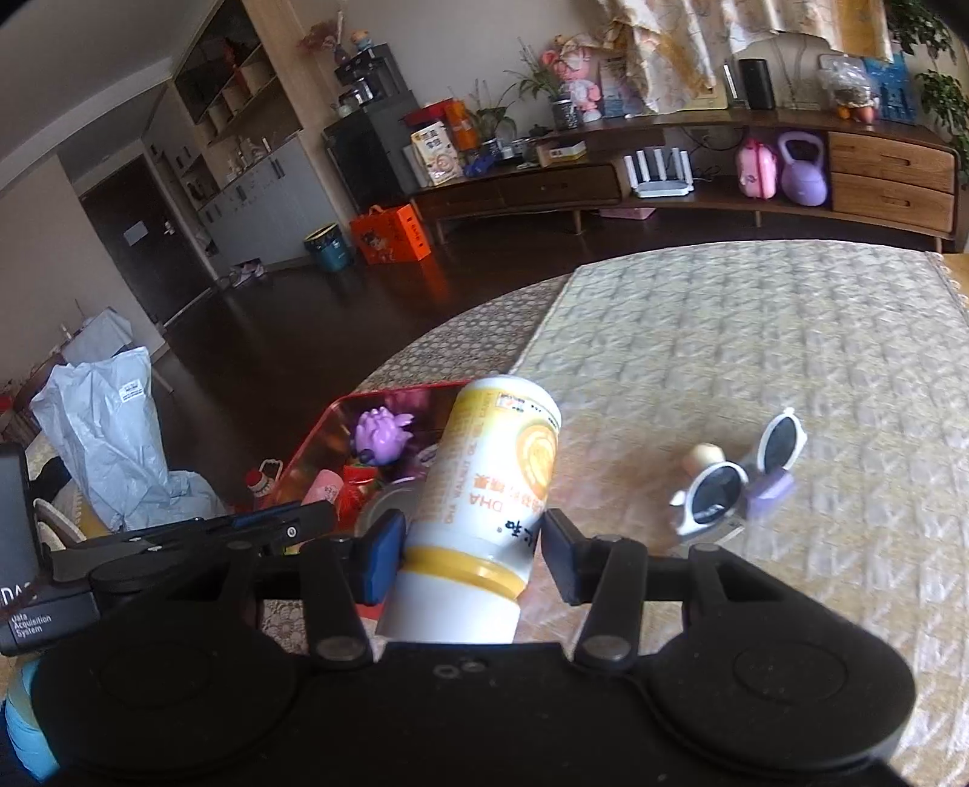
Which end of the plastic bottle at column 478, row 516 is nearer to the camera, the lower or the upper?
lower
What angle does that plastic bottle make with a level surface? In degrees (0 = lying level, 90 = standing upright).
8 degrees
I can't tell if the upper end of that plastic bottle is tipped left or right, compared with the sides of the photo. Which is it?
right
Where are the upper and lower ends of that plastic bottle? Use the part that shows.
column 514, row 376 and column 440, row 655
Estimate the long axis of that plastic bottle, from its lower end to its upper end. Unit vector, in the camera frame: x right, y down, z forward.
x=0.23, y=-0.77, z=0.60
